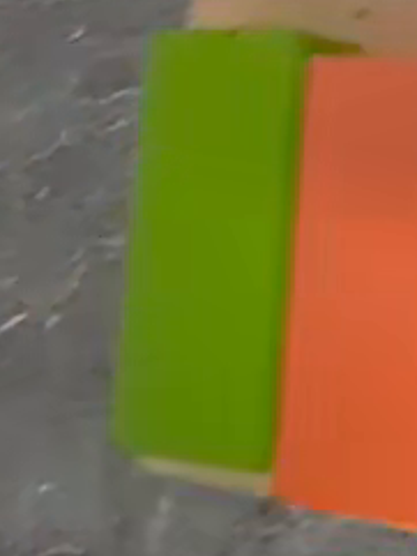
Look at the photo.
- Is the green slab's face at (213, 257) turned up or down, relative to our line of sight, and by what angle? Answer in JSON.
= {"direction": "up", "degrees": 2}
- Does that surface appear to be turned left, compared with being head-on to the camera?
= Yep.
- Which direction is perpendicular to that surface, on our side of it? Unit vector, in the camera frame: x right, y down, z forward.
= (-0.63, -0.02, -0.78)
